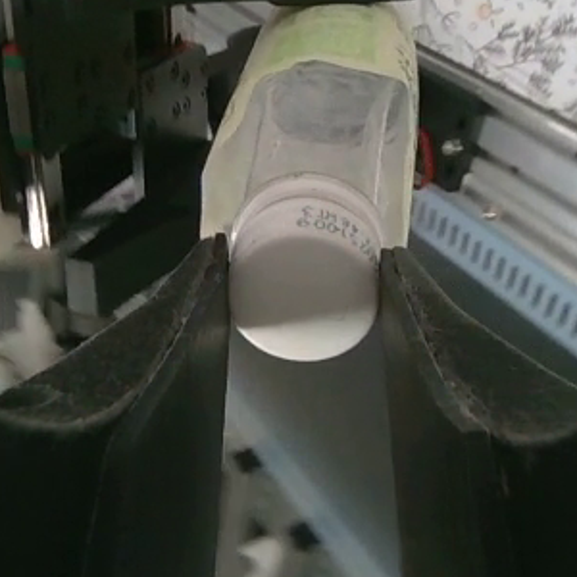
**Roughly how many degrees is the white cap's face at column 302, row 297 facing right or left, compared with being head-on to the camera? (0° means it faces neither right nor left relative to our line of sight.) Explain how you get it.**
Normal (right, down, forward): [-0.08, 0.50, -0.86]
Result: left by 4 deg

